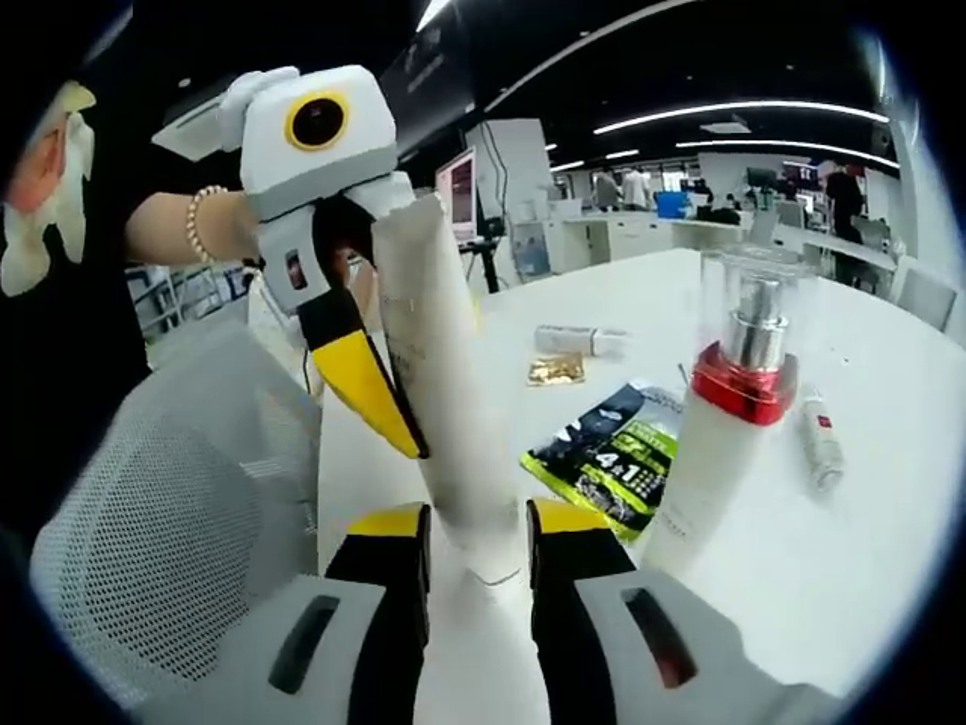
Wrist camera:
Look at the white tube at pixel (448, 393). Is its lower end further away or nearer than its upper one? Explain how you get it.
Ends: lower (500, 581); upper (404, 201)
Axis, upper to lower (right, down, forward): [0.18, 0.91, 0.36]
Result: further away
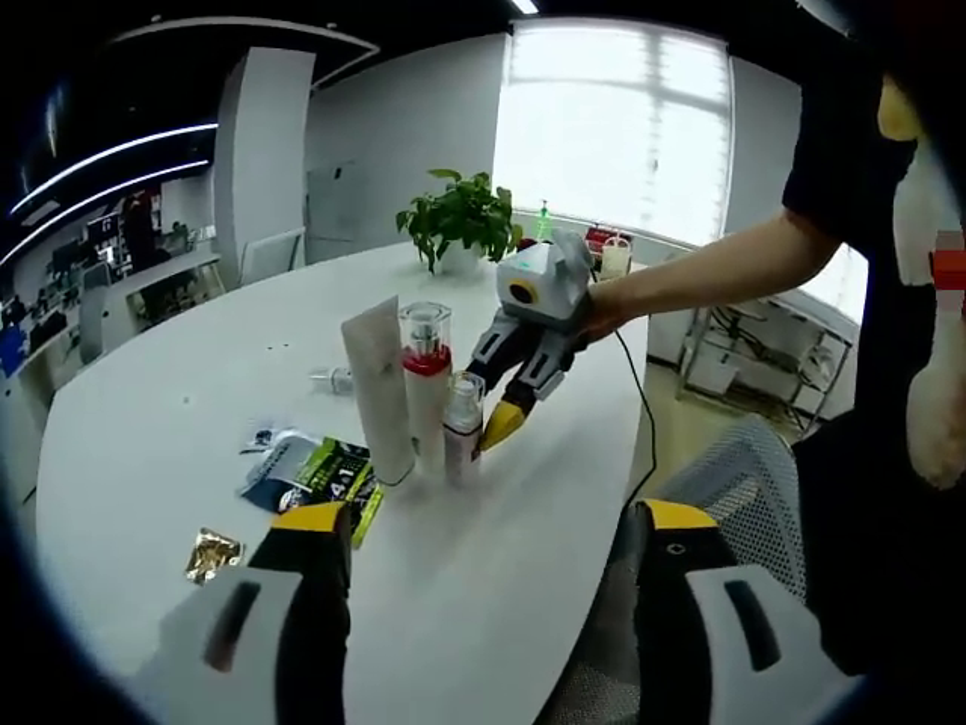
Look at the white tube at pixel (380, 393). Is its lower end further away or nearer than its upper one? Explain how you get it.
Ends: lower (397, 485); upper (369, 300)
Axis, upper to lower (right, down, forward): [-0.05, 0.88, 0.48]
Result: further away
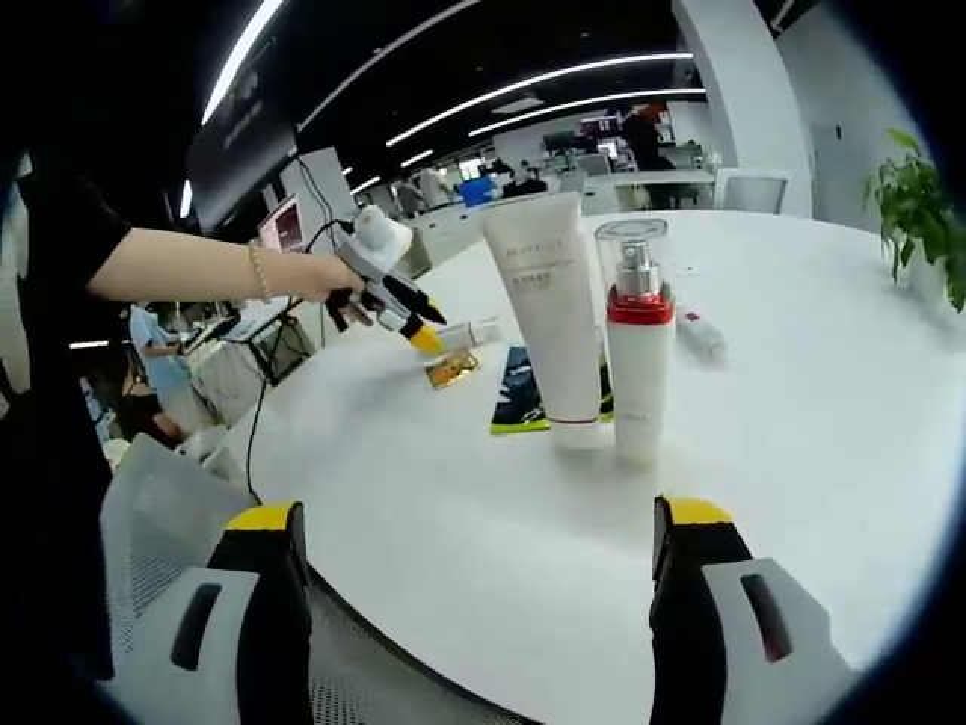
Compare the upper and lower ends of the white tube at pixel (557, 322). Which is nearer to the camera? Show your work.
Ends: upper (525, 199); lower (580, 448)
Axis, lower to upper (right, down, forward): [-0.30, -0.84, -0.46]
Result: the upper end
